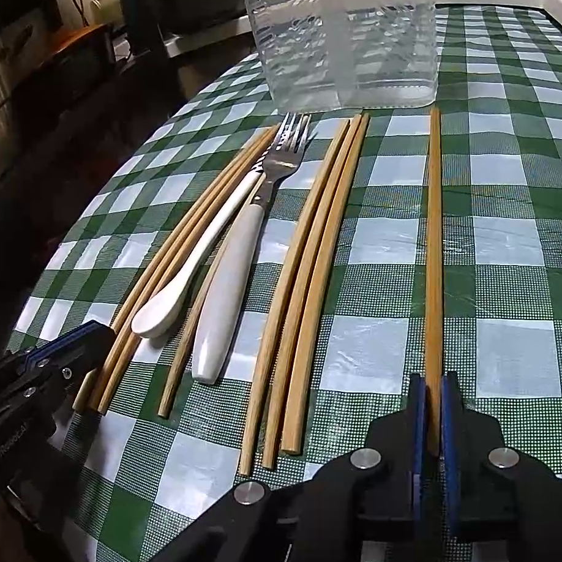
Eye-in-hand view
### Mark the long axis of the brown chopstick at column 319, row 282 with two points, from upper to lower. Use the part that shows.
column 366, row 114 and column 288, row 453

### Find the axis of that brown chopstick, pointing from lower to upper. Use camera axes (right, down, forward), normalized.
(0.24, -0.77, 0.58)

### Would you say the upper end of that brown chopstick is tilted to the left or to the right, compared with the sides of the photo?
Right.

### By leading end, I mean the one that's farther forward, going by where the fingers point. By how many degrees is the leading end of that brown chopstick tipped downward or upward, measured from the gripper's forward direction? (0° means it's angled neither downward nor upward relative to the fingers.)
Up by 38°.

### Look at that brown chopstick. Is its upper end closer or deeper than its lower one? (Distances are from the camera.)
Deeper.

